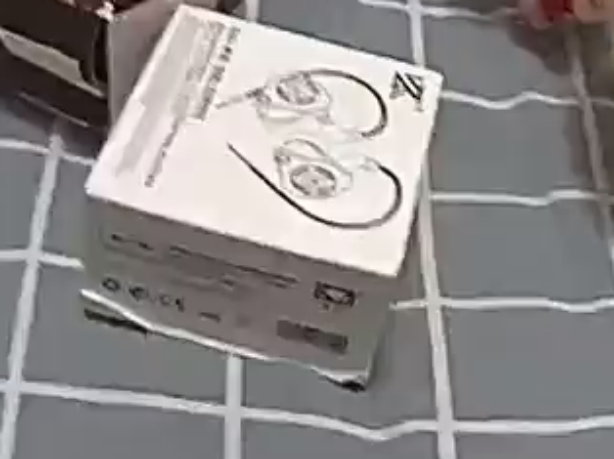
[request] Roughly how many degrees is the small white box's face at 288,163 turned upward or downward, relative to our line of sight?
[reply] up by 45 degrees
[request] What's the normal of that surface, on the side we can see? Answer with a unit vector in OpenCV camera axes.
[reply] x=0.13, y=-0.66, z=-0.74
